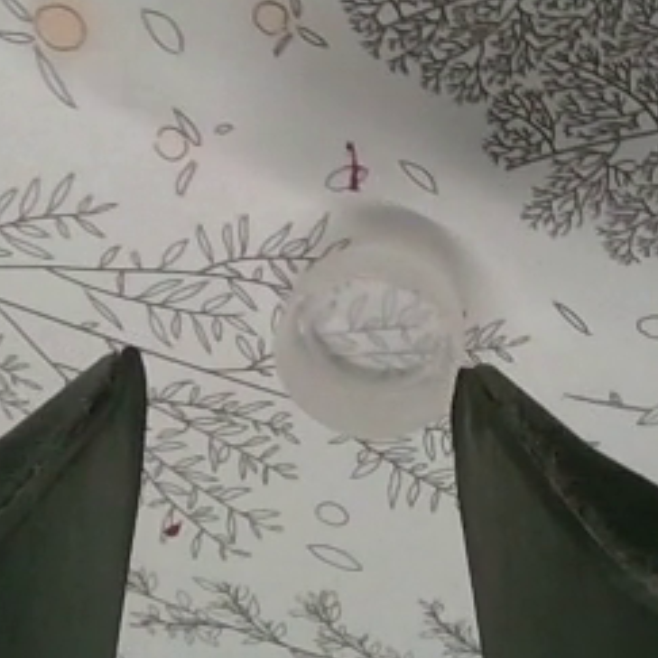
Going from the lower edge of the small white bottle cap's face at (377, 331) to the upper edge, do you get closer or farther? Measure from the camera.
Closer.
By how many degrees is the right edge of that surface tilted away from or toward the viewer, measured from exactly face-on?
8 degrees toward the viewer.
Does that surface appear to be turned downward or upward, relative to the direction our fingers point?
Upward.
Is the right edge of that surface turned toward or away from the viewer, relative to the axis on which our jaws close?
Toward the viewer.
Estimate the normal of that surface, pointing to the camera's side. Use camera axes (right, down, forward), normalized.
x=-0.15, y=0.51, z=-0.84
